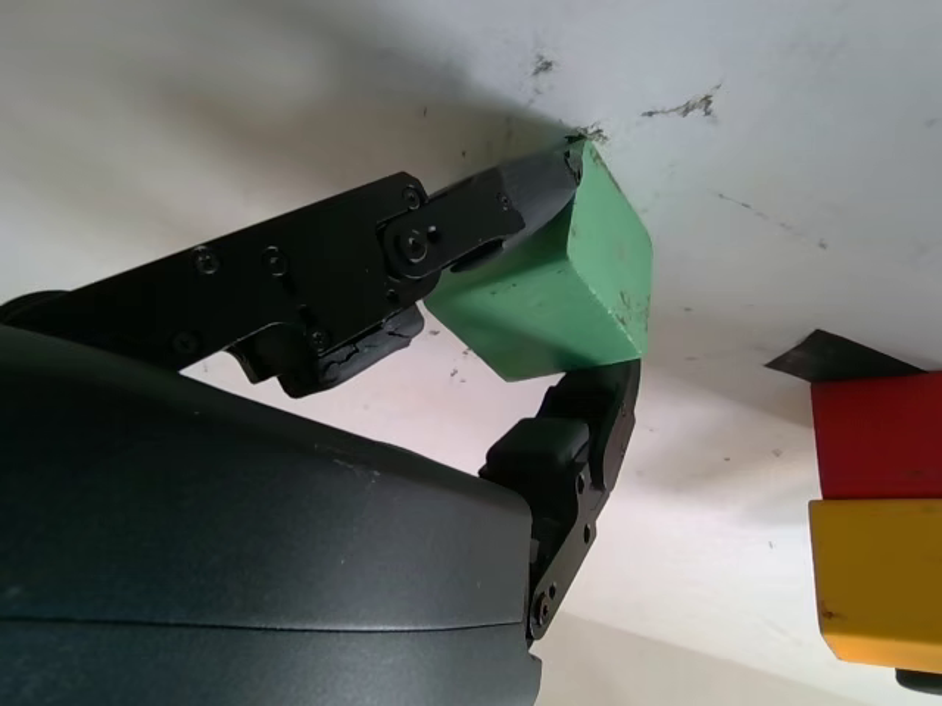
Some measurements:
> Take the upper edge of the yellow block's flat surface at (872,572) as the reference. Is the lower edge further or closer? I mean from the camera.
Closer
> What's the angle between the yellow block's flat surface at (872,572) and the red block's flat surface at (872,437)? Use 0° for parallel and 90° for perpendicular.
6°
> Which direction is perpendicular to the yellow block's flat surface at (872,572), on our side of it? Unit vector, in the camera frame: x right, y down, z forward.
x=-0.56, y=-0.50, z=-0.67
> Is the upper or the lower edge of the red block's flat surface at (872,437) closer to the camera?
Lower
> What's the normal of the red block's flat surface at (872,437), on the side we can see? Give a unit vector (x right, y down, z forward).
x=-0.53, y=-0.58, z=-0.62
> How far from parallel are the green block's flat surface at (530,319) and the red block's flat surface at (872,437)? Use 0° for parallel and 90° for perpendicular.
88°
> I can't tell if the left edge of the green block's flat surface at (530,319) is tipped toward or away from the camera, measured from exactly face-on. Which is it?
Away
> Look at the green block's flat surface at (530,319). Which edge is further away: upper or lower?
Lower
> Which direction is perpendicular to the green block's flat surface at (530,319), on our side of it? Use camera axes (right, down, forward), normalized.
x=-0.25, y=0.78, z=-0.57
